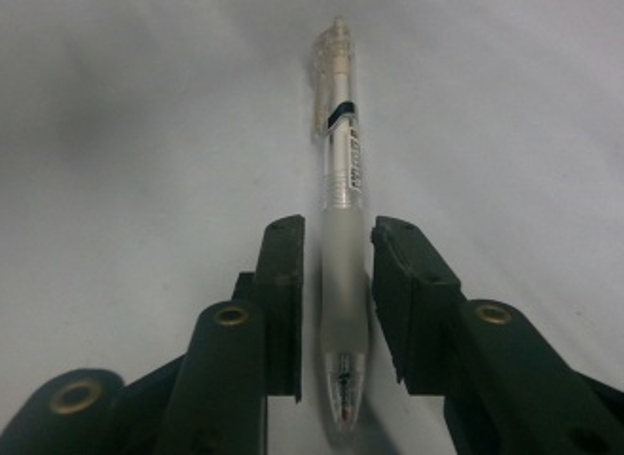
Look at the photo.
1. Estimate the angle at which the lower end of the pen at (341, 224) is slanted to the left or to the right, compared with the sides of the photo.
right by 3°
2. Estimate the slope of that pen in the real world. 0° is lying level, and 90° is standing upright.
1°
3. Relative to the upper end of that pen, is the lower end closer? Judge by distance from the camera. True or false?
true
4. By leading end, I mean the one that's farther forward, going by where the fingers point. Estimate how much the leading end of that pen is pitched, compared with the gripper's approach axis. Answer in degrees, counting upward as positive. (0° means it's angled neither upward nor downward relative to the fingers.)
41
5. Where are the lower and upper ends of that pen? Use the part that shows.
(350, 431) and (332, 18)
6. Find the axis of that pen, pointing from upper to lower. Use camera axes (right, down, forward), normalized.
(0.00, 0.86, -0.51)
